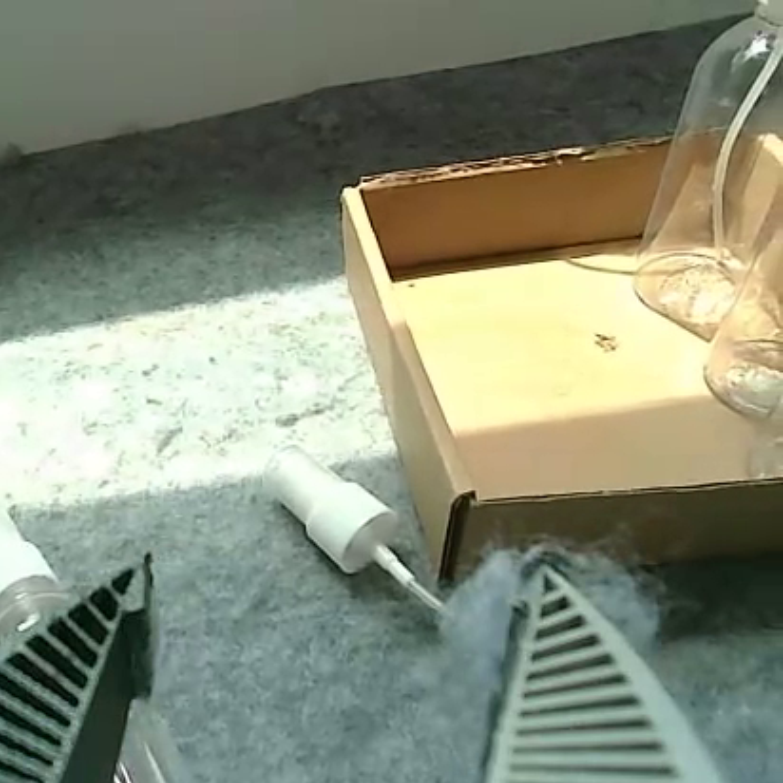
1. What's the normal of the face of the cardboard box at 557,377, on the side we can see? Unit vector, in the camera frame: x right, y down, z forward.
[0.07, -0.70, -0.71]
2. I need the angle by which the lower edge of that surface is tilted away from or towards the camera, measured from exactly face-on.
towards by 46°
